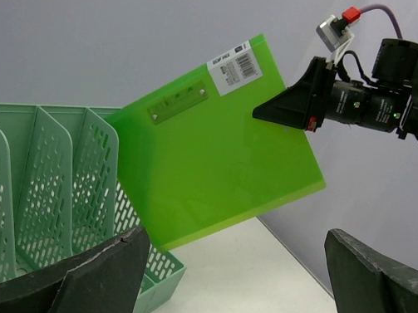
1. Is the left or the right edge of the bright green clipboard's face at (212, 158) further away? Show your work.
Normal (right, down, forward): x=-0.28, y=0.17, z=-0.95
Result: Left.
